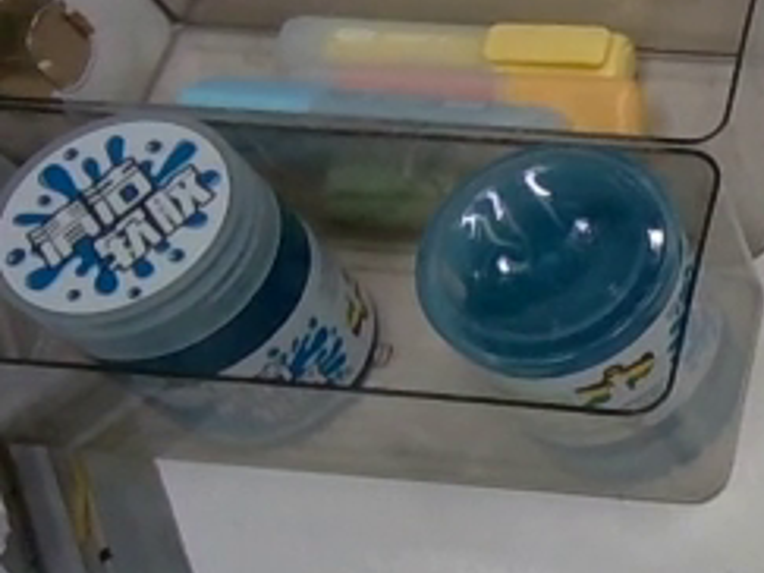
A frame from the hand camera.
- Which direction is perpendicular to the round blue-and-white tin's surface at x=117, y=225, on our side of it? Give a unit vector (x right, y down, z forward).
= x=-0.42, y=-0.52, z=-0.74
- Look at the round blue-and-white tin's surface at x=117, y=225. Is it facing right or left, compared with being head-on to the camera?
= Left
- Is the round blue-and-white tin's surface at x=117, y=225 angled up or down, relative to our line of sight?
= Up
